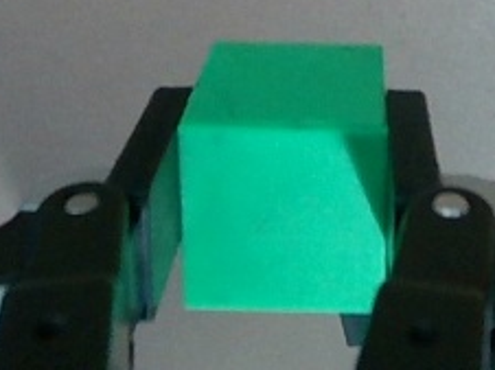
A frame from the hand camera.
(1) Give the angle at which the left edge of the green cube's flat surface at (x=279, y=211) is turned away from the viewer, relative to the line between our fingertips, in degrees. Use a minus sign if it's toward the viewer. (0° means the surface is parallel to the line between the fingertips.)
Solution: 2
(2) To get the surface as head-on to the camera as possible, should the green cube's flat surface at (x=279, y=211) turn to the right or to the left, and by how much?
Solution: Turn it 6° to the right
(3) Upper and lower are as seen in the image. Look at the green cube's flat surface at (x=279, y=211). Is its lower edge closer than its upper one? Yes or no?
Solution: No
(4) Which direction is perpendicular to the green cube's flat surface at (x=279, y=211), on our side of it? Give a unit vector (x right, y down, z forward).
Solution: x=-0.13, y=0.42, z=-0.90
